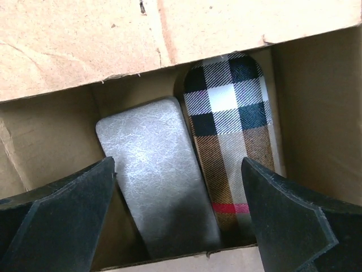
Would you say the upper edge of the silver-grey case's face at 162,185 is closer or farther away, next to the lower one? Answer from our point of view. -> Closer.
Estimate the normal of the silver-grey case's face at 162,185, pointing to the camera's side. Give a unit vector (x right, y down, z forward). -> [-0.02, 0.25, -0.97]
